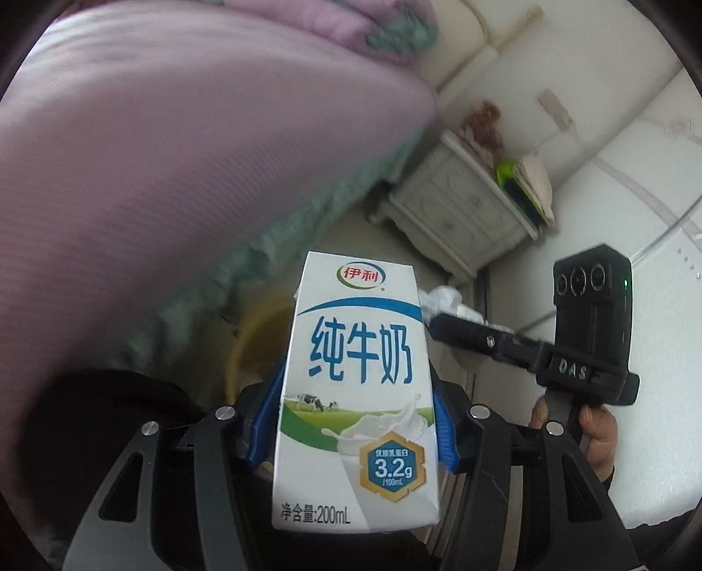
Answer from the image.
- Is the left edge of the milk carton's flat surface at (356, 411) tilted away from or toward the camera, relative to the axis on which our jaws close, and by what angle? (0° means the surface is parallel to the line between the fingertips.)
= 9 degrees toward.
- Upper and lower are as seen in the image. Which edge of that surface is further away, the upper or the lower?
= Upper.
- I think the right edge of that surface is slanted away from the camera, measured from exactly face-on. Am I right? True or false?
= True.
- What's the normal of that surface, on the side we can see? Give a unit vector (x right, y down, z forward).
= (0.16, -0.65, -0.74)
